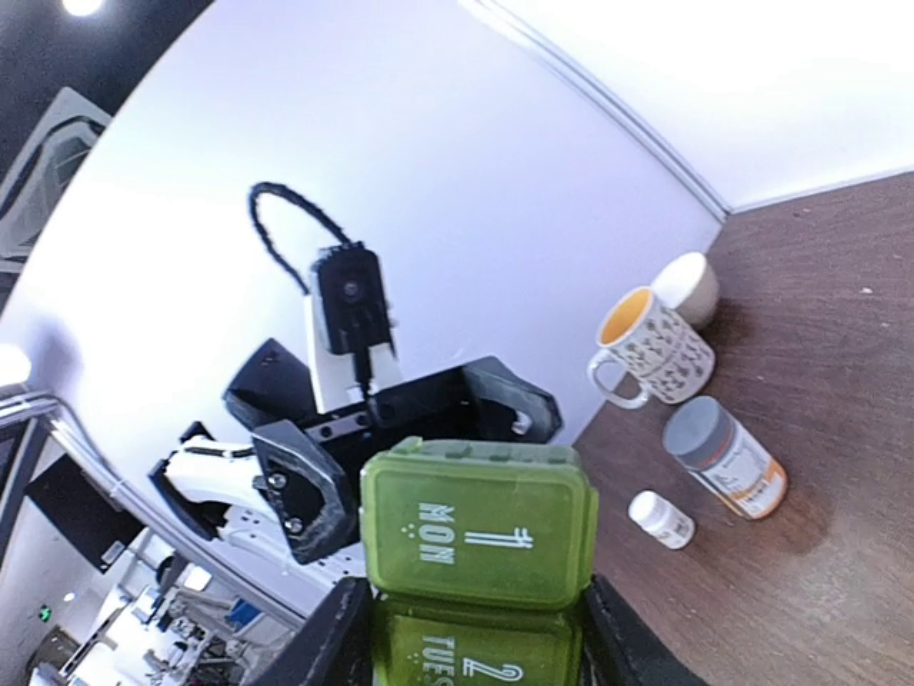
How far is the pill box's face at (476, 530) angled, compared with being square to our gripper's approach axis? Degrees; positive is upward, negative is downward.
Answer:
26
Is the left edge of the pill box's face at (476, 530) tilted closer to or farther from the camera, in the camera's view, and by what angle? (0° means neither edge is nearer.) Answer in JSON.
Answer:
{"direction": "farther", "degrees": 11}
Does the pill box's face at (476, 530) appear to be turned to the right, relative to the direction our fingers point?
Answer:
no
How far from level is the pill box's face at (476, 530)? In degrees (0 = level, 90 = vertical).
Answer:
71 deg
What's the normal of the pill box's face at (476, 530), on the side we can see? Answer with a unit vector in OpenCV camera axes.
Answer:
(-0.22, -0.03, -0.97)
